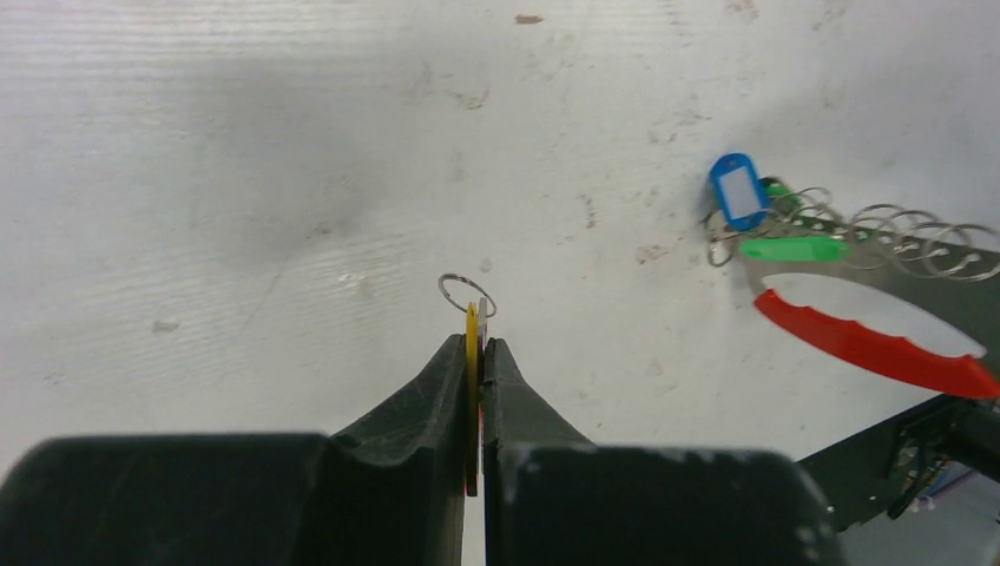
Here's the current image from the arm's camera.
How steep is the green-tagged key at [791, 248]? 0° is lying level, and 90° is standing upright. 72°
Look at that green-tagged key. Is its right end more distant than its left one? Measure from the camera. no
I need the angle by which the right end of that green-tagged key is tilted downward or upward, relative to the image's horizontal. 0°
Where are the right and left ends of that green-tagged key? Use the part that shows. [848, 248] and [739, 249]
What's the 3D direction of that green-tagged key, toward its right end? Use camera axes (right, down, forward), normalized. (0.31, 0.05, -0.95)
